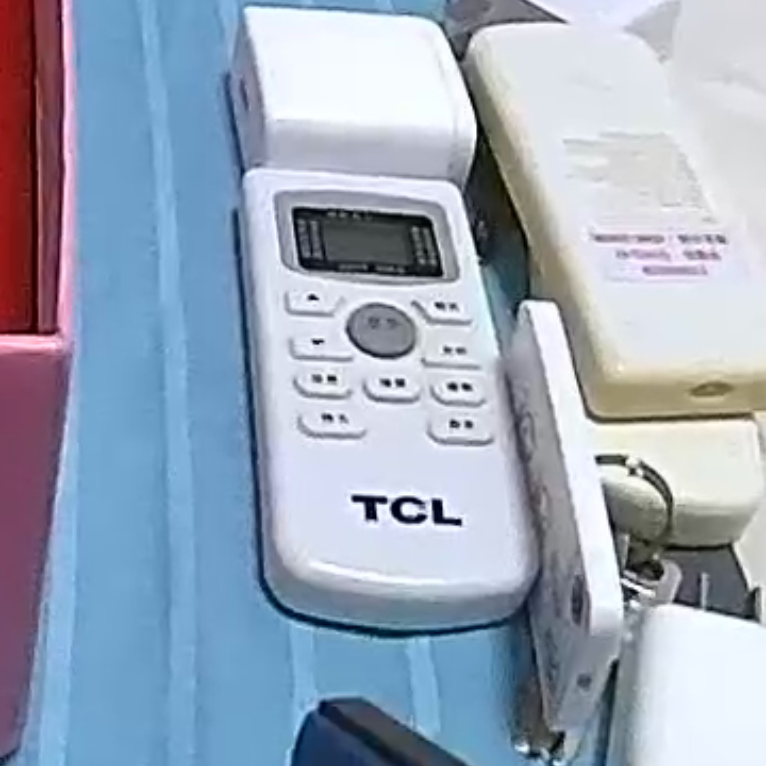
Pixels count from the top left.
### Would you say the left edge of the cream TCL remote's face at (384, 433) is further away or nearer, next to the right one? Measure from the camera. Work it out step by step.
Normal (right, down, forward): (0.16, -0.68, -0.71)
Result: Nearer.

